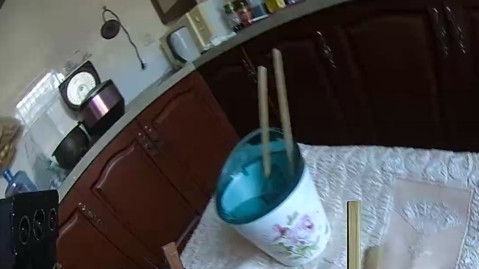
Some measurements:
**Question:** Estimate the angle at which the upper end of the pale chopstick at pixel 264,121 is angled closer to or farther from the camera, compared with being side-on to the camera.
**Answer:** 3 degrees closer to the camera

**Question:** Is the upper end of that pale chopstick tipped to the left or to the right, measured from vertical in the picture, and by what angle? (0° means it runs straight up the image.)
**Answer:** 3 degrees to the left

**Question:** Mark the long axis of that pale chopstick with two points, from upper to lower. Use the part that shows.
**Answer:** 262,65 and 268,177

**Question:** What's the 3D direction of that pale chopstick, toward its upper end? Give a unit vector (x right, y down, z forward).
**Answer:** x=-0.10, y=-0.99, z=-0.09

